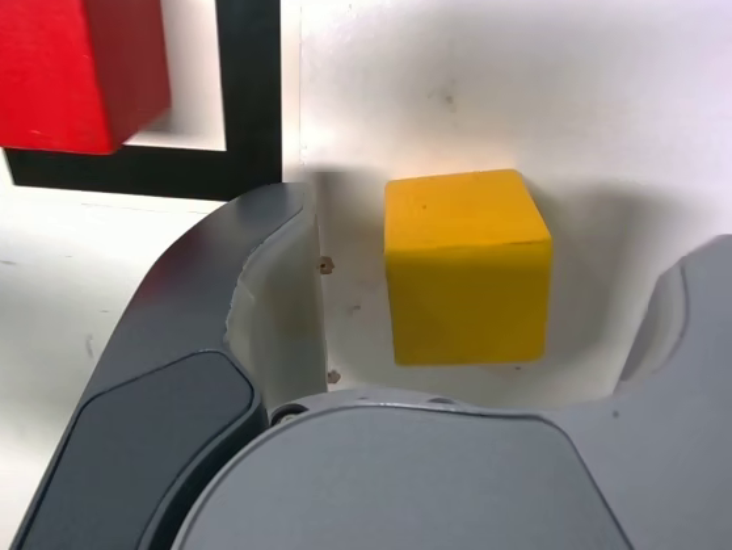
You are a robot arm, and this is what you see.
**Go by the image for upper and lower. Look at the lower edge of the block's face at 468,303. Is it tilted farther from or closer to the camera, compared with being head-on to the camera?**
farther from the camera

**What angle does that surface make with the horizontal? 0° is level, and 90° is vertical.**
3 deg

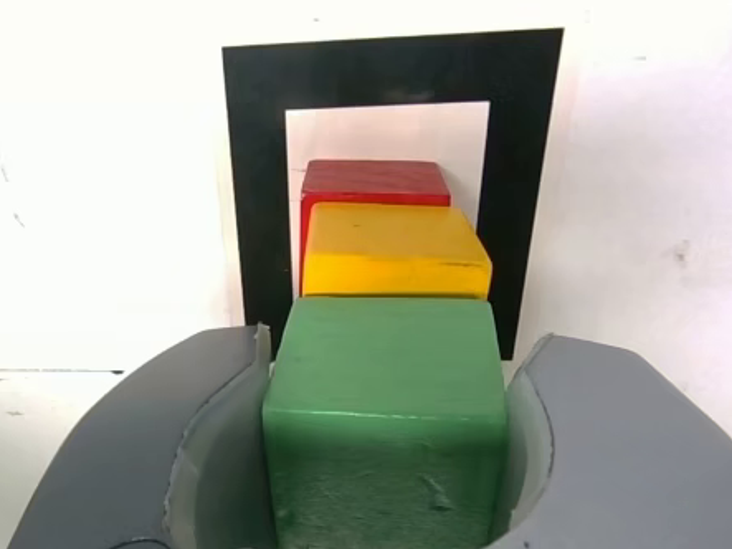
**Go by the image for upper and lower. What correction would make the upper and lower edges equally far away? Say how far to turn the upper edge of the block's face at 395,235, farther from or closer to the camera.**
turn it 71 deg closer to the camera

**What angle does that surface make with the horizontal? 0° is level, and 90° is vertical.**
89 deg

